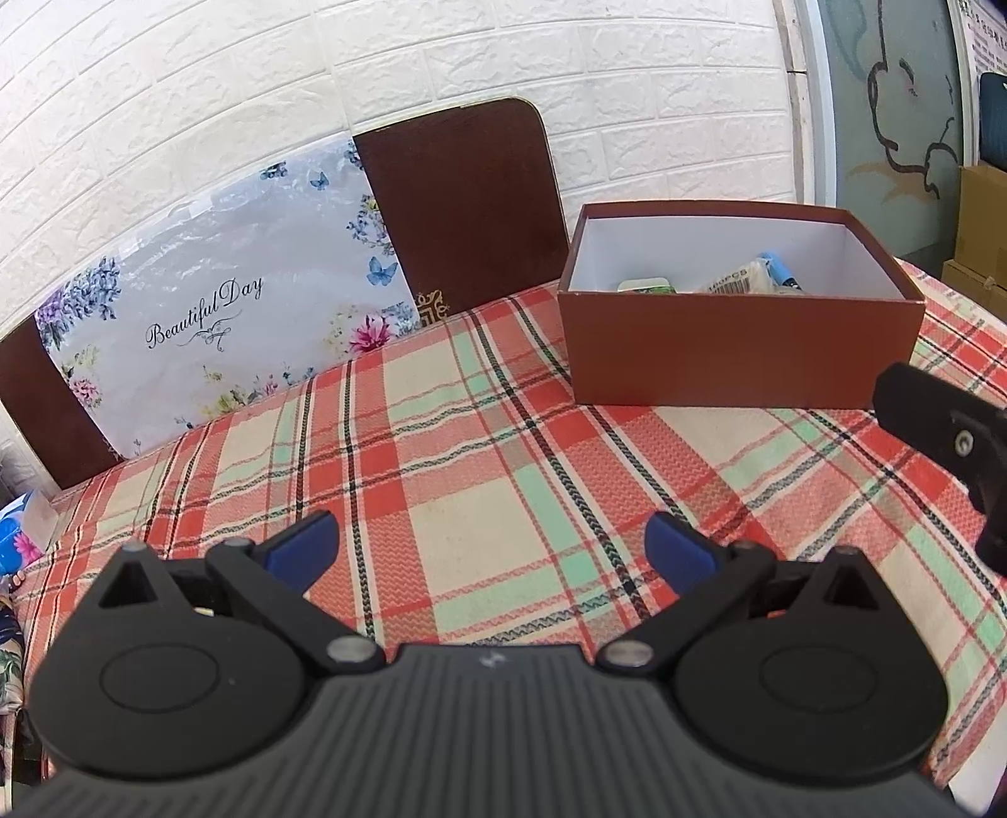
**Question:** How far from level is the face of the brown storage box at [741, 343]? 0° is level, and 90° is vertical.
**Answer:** 85 degrees

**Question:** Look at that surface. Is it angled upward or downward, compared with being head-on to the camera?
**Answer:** Down

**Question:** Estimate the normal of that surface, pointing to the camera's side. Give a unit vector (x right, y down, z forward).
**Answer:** [-0.25, 0.73, -0.64]

